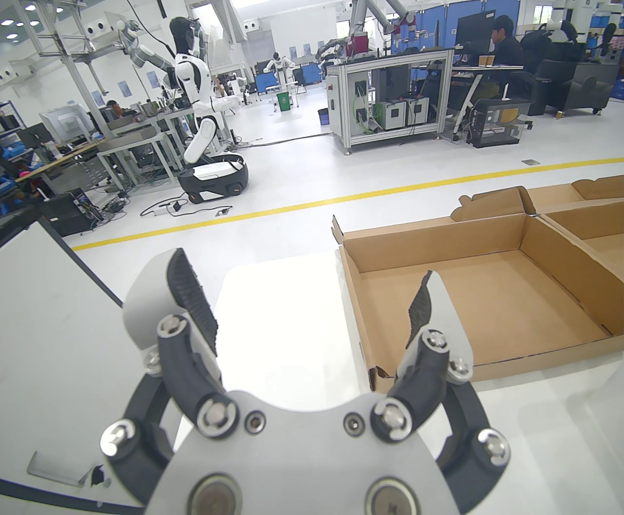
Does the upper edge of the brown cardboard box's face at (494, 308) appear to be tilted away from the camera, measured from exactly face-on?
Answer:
Yes
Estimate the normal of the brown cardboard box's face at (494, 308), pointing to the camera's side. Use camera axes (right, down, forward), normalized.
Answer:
(-0.16, -0.77, -0.62)
